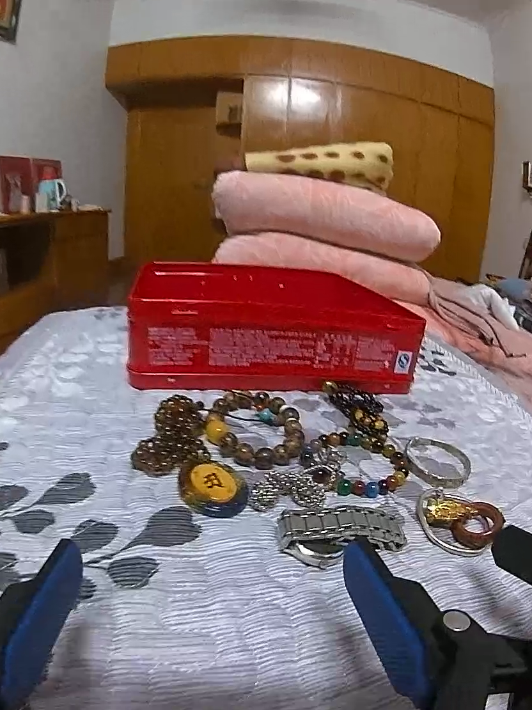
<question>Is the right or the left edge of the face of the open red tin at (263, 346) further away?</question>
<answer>the right edge</answer>
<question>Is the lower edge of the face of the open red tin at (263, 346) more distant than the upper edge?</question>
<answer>yes</answer>
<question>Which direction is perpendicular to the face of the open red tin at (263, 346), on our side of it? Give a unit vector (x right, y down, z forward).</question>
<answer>x=0.22, y=0.35, z=-0.91</answer>
